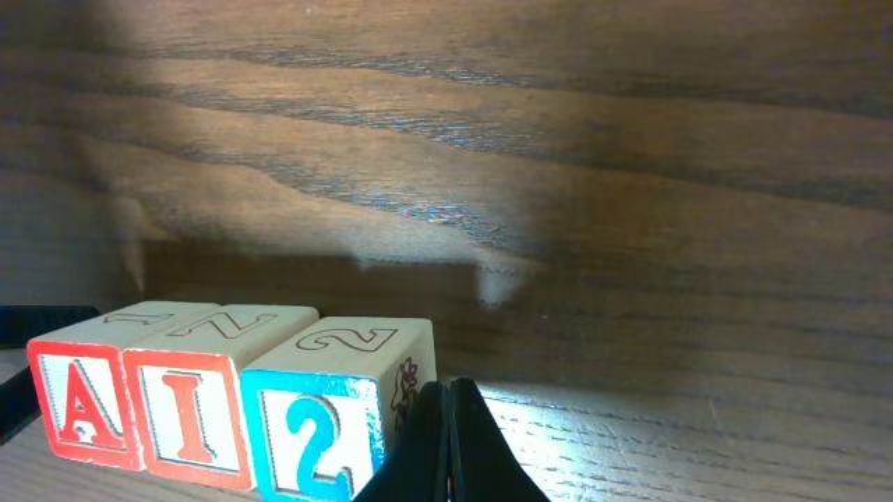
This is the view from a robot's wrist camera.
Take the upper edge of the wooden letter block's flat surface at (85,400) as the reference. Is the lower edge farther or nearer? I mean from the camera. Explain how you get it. Normal (right, down, forward): x=-0.28, y=0.20, z=-0.94
Result: farther
